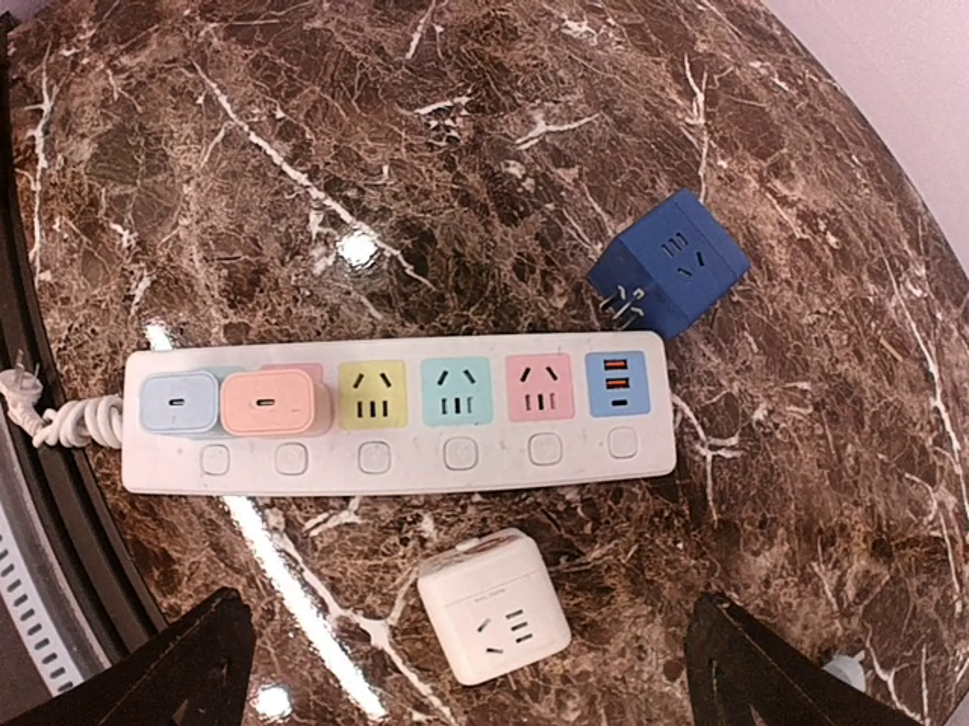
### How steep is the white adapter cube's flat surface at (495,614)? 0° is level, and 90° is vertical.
0°

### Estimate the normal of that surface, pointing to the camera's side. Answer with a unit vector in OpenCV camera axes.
[0.10, -0.20, -0.97]

